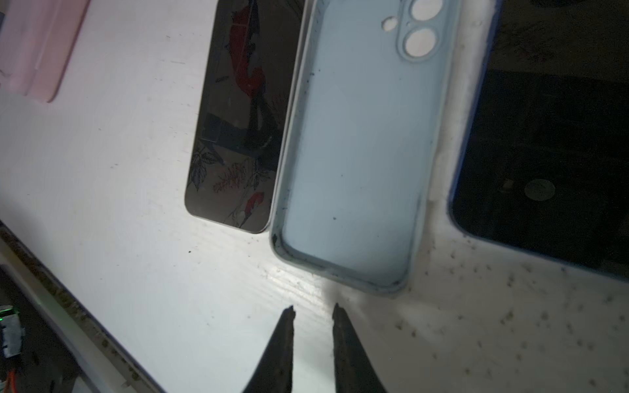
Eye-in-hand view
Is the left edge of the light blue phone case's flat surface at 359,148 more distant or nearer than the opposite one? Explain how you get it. Normal (right, down, forward): [-0.36, -0.08, -0.93]
Result: more distant
